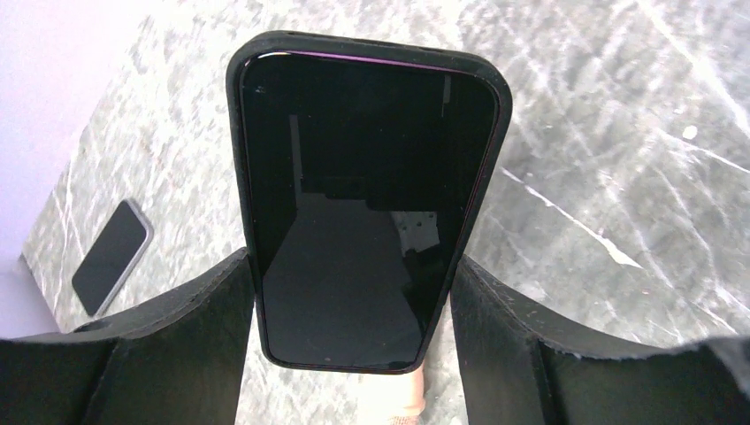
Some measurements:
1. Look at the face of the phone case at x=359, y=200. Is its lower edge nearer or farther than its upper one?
Farther
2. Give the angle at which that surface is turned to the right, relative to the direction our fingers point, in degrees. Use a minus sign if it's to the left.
1
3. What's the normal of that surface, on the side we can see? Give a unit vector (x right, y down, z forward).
(0.00, 0.59, -0.81)
